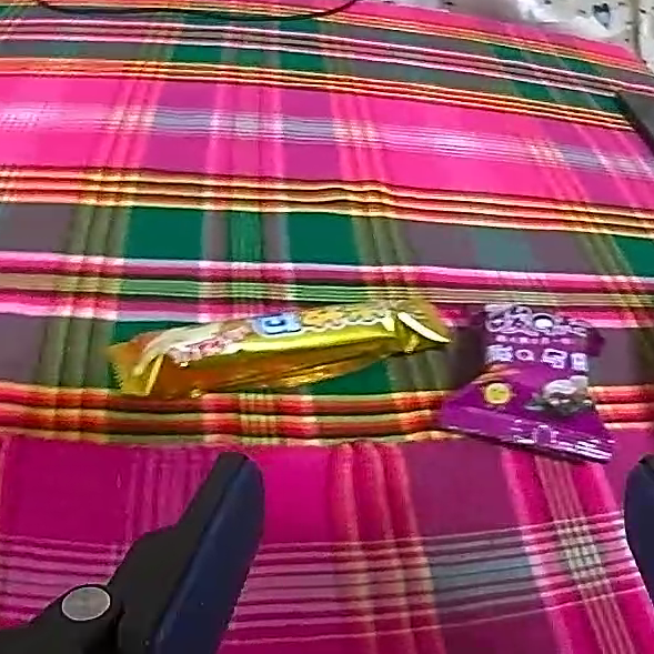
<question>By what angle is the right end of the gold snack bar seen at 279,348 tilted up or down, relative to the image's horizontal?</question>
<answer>10 degrees up</answer>
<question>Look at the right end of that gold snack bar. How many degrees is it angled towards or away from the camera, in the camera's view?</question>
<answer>15 degrees away from the camera</answer>
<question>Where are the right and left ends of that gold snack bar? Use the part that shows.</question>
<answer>448,319 and 111,376</answer>
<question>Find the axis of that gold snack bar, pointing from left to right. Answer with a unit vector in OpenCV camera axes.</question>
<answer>[0.93, -0.16, 0.32]</answer>
